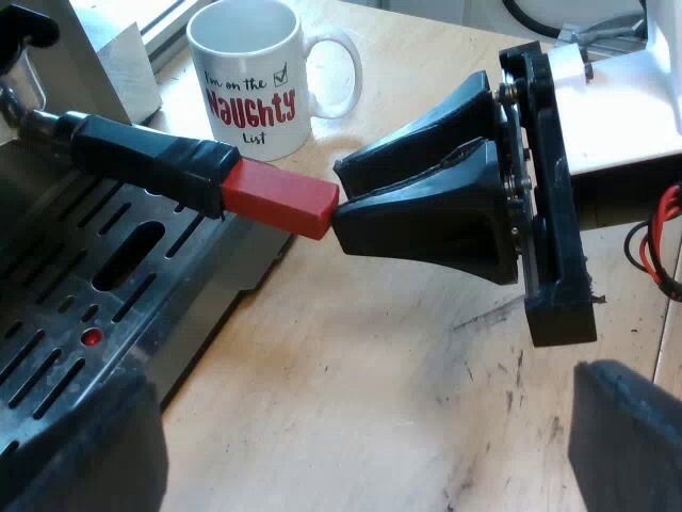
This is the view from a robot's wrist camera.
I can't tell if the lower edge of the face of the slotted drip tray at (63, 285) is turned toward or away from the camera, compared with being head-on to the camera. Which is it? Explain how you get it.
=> Normal (right, down, forward): [-0.04, -0.65, -0.76]
Result: toward
